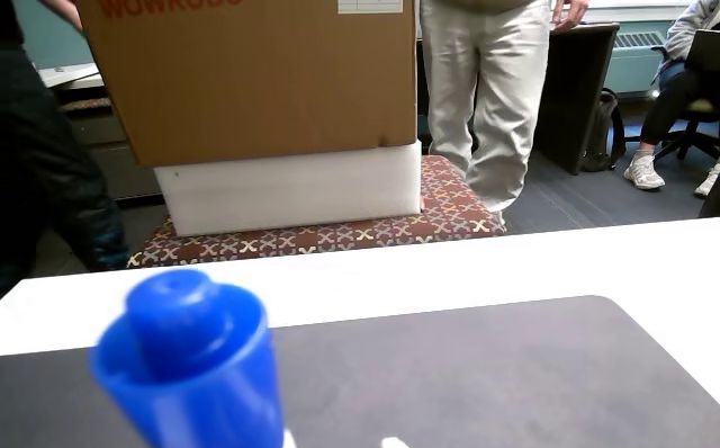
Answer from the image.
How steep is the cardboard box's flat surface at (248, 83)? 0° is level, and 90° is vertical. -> 89°.
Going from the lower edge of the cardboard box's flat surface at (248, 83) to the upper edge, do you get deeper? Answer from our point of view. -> No.
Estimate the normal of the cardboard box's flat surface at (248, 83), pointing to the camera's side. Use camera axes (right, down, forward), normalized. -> (0.04, 0.45, -0.89)
